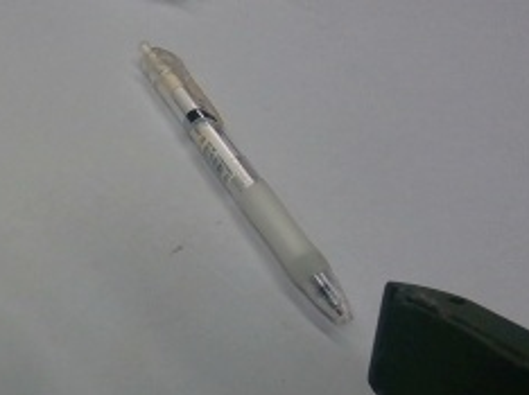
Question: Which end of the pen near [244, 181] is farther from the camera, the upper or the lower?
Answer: Upper

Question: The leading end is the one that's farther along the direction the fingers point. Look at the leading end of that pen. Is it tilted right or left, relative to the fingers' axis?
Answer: Left

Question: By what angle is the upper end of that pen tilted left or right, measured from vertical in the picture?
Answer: 35 degrees left

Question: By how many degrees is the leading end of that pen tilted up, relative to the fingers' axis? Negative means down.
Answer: 38

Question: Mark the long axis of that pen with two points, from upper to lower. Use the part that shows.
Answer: [145, 42] and [344, 323]

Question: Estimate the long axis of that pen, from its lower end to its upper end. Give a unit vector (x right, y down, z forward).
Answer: [-0.50, -0.71, 0.49]

